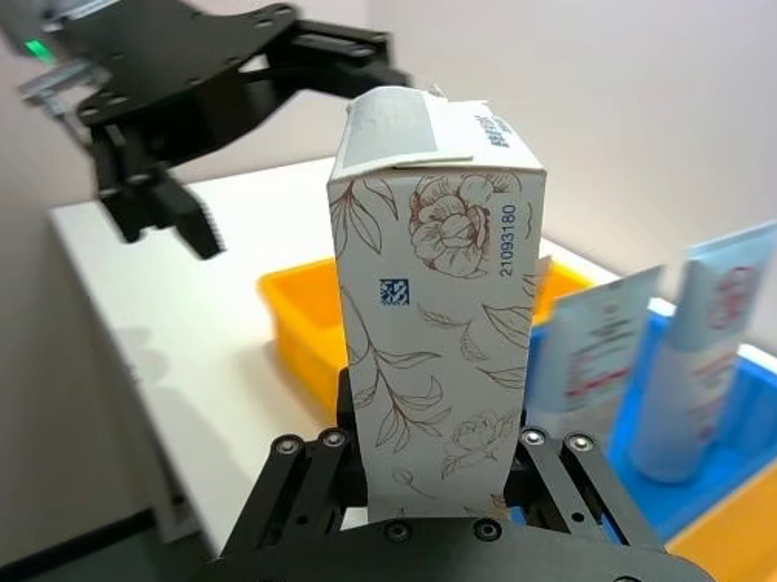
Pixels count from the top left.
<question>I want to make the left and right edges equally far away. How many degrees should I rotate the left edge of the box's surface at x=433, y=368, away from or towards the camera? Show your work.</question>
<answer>Normal (right, down, forward): (-0.07, 0.46, -0.89)
Result: 0 degrees</answer>
